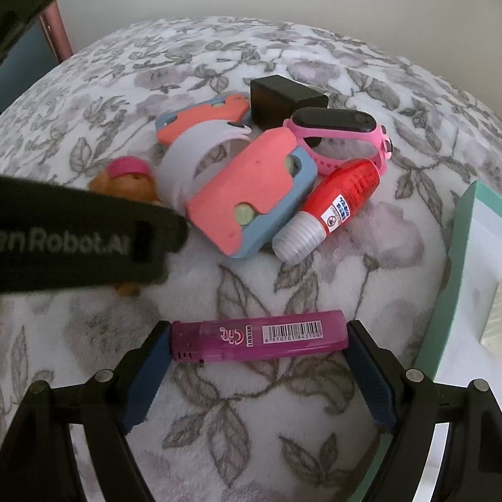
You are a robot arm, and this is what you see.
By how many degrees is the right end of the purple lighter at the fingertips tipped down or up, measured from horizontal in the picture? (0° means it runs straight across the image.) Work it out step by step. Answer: Ends: right [346, 328]; left [171, 344]
Result: Up by 5°.
